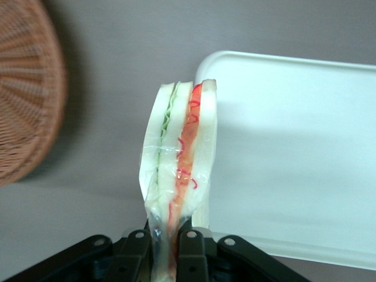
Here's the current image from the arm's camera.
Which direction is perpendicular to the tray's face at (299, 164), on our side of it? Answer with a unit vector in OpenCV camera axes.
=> x=-0.11, y=0.25, z=-0.96
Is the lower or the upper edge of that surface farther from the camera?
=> The lower edge.
